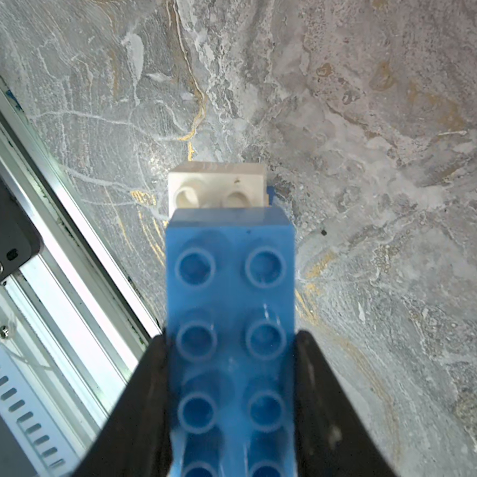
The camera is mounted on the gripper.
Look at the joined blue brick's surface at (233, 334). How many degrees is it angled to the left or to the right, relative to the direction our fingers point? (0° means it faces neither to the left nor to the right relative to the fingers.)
left by 1 degree

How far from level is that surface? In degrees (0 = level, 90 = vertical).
14 degrees

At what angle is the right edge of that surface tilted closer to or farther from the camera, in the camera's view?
closer by 1 degree

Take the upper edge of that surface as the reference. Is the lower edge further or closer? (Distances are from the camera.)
further

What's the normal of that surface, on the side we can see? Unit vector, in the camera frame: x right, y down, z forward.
x=-0.01, y=0.17, z=-0.99

